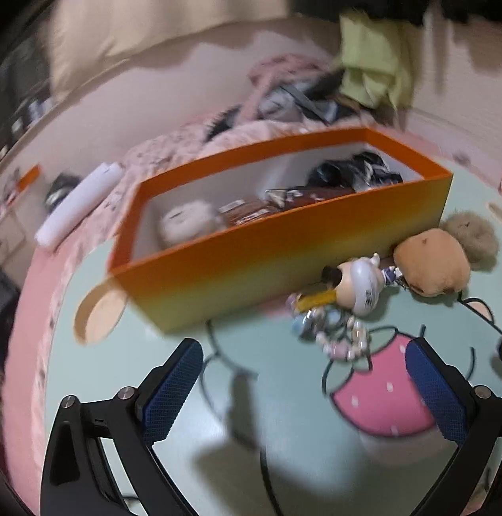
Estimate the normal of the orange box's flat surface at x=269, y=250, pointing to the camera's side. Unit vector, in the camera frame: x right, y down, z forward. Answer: x=0.21, y=0.66, z=-0.72
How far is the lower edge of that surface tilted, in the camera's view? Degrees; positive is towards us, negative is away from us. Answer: -41
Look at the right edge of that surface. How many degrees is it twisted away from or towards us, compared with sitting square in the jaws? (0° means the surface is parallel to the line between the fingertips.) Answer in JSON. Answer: {"direction": "away", "degrees": 21}
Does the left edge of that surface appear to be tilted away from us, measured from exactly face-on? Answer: no
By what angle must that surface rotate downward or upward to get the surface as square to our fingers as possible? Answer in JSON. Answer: {"turn": "up", "degrees": 32}
